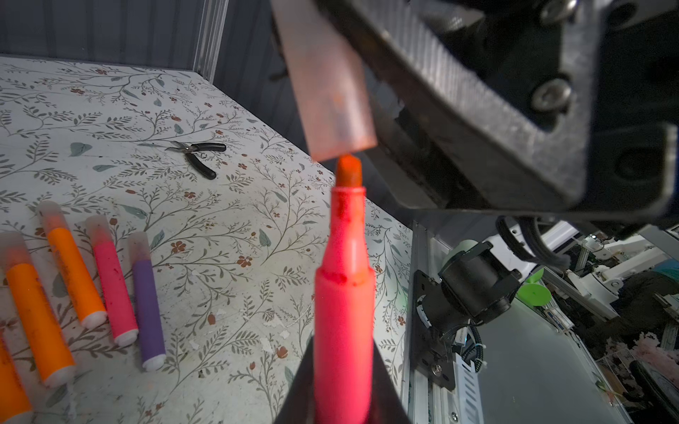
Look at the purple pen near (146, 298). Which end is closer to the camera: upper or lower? the lower end
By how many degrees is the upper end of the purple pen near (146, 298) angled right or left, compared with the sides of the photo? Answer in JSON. {"direction": "left", "degrees": 7}
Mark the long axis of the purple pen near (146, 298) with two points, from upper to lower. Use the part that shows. (137, 232) and (155, 370)
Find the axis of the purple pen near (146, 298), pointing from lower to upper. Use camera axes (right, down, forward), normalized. x=-0.52, y=-0.69, z=0.50
